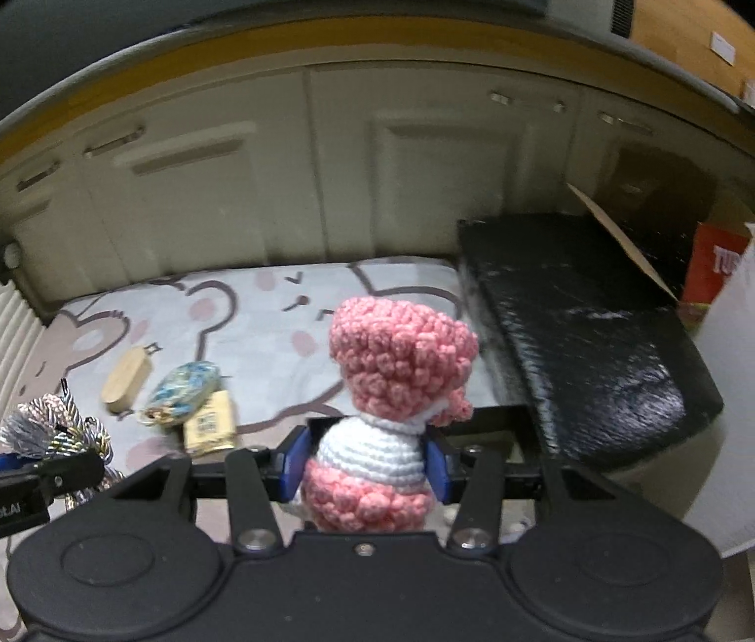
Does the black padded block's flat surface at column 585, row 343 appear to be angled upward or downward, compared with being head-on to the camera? upward
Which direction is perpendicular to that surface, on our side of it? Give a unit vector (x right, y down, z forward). x=-0.12, y=-0.65, z=-0.75
